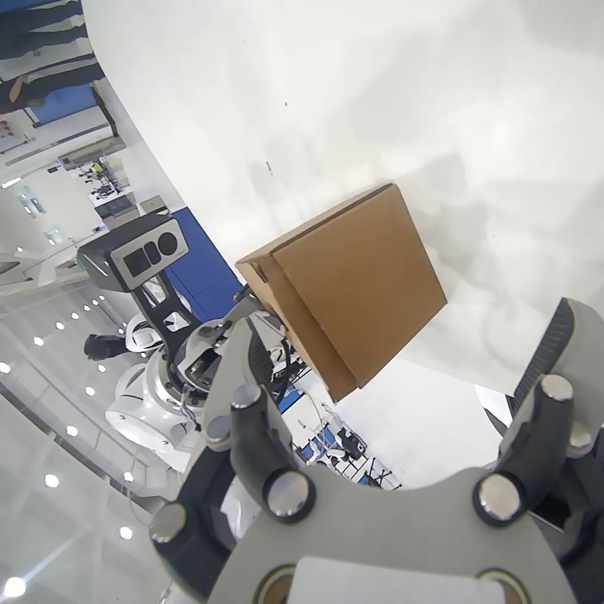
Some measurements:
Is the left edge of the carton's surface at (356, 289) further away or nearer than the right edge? nearer
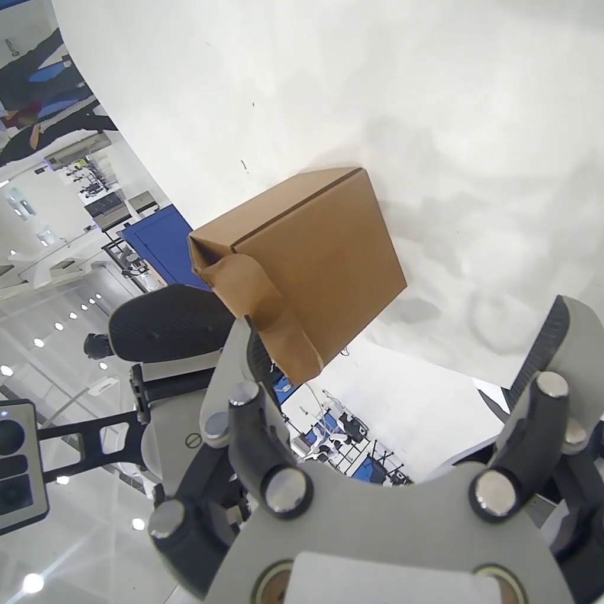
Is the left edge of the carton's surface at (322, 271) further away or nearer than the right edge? nearer
